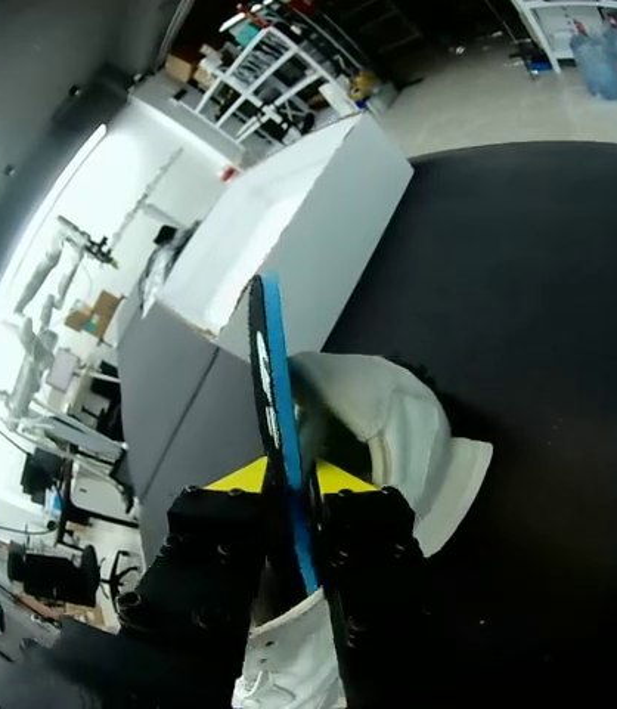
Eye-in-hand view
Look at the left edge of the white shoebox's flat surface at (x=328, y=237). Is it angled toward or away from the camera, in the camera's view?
toward
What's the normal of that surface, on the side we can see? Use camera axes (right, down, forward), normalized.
x=0.58, y=0.27, z=-0.77
